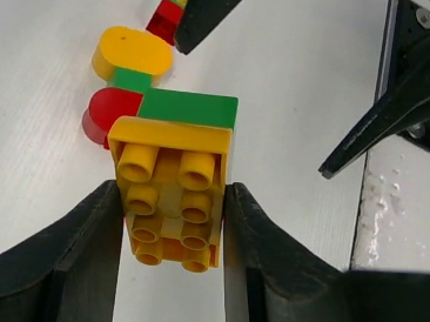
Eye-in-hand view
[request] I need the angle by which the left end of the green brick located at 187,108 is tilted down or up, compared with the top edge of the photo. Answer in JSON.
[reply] {"direction": "up", "degrees": 8}
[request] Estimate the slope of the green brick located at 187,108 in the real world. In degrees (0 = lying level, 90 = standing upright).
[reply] 24°
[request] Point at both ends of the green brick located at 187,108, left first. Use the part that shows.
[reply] 139,101 and 235,114
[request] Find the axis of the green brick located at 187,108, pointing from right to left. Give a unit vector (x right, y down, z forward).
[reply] x=-0.99, y=-0.14, z=0.04
